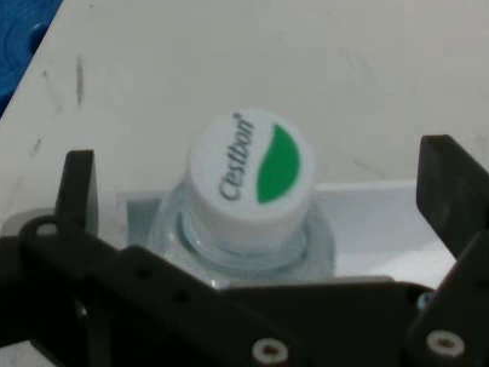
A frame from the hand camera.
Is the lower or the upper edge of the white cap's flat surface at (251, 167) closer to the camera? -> Lower.
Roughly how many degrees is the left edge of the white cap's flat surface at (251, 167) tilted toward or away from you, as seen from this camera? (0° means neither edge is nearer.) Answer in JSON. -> {"direction": "toward", "degrees": 5}
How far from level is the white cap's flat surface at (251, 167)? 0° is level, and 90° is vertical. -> 1°.
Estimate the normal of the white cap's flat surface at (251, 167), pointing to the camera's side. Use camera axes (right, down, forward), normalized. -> x=0.08, y=-0.41, z=-0.91
